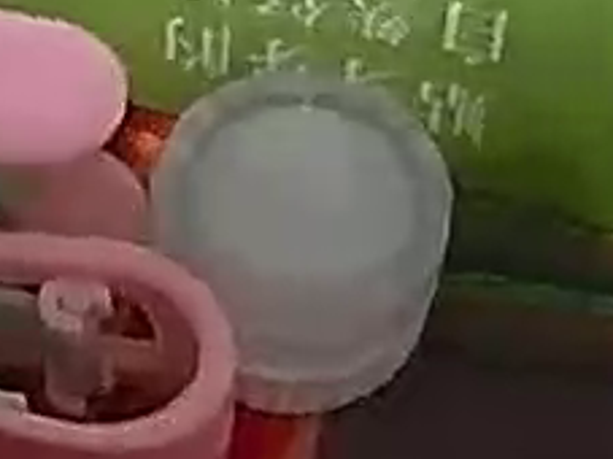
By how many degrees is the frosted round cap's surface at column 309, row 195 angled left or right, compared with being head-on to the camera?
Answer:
right by 4 deg
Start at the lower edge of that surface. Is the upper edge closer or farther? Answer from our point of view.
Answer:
farther
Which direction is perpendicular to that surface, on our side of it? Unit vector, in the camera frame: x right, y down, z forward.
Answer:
(0.05, -0.53, -0.84)
